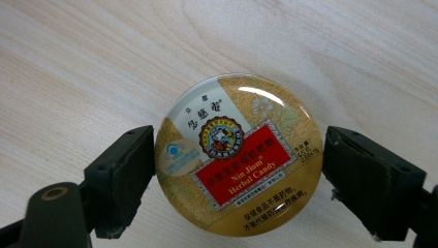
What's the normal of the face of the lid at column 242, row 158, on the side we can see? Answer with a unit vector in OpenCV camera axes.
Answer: (-0.03, 0.15, -0.99)
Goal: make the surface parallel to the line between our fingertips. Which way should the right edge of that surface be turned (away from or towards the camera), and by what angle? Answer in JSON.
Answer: {"turn": "away", "degrees": 2}
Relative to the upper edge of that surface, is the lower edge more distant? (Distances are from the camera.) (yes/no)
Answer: yes
